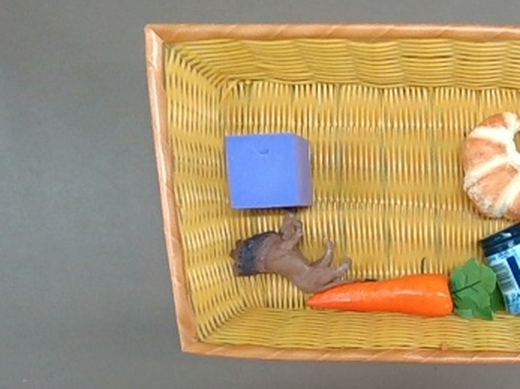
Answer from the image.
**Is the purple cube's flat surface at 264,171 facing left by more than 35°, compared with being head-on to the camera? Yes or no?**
no

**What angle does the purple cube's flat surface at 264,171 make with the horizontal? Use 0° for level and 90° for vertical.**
4°

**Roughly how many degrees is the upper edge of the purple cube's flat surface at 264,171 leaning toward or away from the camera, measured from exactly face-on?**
away from the camera by 6°

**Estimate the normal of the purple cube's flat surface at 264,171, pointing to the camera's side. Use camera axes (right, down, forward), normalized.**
[-0.28, -0.06, -0.96]

